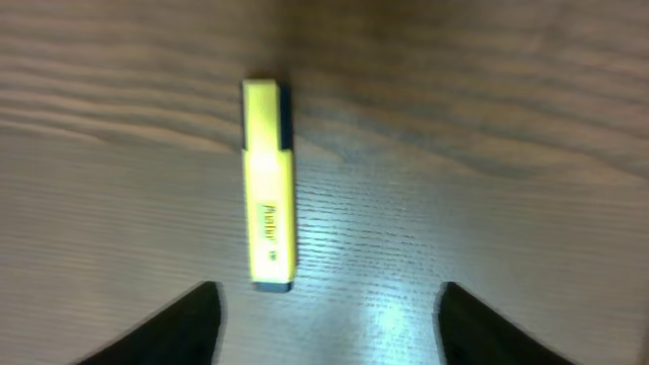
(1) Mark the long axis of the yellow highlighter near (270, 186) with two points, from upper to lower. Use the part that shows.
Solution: (265, 79) and (275, 293)
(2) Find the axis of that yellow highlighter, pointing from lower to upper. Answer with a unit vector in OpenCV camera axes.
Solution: (0.00, -0.97, -0.26)
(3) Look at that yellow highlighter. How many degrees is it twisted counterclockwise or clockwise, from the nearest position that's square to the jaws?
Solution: Counterclockwise by 1°
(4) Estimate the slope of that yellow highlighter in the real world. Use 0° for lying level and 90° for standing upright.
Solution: 0°
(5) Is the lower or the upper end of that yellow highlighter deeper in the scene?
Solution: Lower
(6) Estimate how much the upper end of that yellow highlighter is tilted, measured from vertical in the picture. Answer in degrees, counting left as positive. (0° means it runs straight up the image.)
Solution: 3
